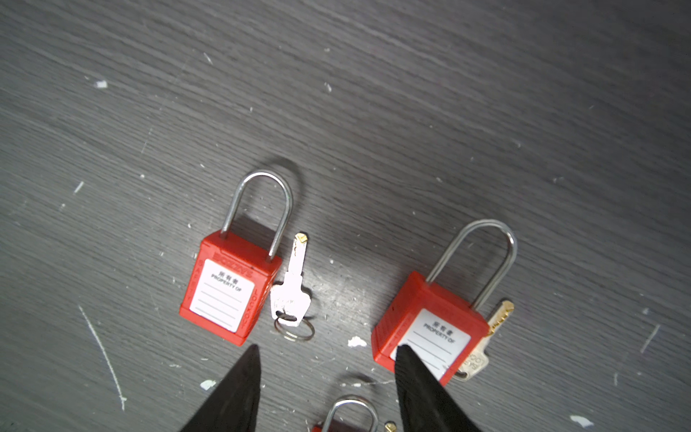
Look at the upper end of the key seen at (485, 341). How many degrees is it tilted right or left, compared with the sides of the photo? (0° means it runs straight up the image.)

28° right.

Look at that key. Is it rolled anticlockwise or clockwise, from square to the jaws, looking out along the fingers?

Clockwise.

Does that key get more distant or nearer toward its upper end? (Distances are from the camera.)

Nearer.

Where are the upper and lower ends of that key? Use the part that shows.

(508, 300) and (463, 384)

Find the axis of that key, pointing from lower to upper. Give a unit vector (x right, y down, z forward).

(0.31, -0.92, -0.22)

